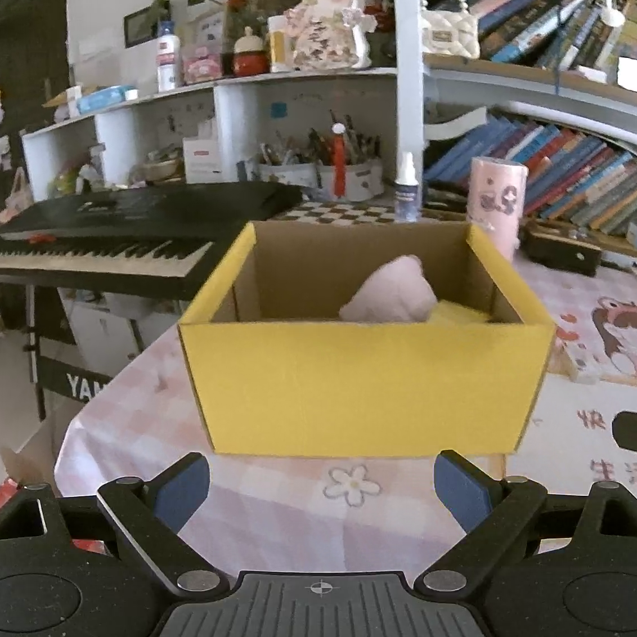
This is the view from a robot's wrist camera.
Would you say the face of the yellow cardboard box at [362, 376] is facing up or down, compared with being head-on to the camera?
down

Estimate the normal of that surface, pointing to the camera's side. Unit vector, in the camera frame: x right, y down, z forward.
x=-0.06, y=0.51, z=-0.86

